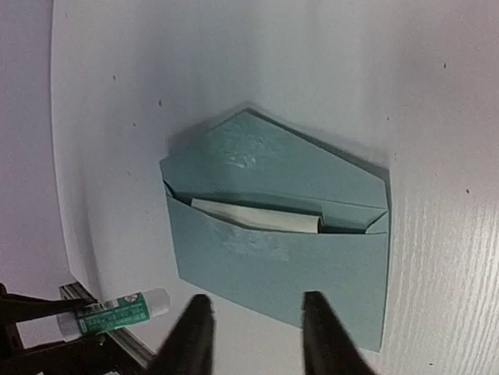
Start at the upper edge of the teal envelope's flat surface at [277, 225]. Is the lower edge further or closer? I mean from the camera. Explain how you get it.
Normal (right, down, forward): [-0.66, 0.19, -0.73]
Result: further
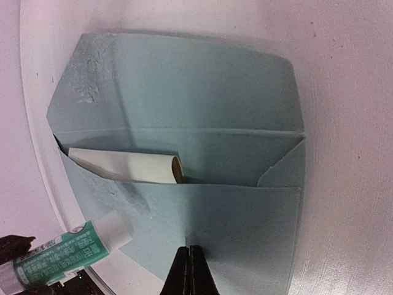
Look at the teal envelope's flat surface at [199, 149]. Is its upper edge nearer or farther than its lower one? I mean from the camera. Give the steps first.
Normal (right, down, forward): [-0.62, 0.26, -0.74]
Result: nearer
